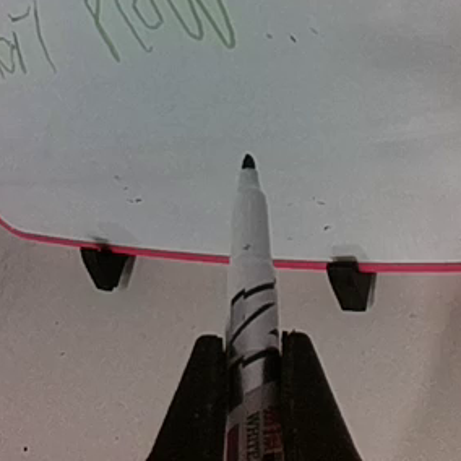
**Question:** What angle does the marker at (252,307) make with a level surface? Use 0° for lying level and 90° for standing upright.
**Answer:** 24°

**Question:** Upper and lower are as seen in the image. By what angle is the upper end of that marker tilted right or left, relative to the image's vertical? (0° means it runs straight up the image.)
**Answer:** left by 1°

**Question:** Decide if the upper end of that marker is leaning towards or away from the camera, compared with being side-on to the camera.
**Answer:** away

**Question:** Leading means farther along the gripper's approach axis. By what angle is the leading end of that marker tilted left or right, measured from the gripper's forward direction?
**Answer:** left by 1°

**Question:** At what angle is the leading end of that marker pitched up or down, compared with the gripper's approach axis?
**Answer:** down by 1°

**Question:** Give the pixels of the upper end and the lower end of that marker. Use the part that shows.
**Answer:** (249,154) and (256,460)

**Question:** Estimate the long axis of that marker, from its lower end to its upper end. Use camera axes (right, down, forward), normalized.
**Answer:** [0.02, -0.66, 0.75]

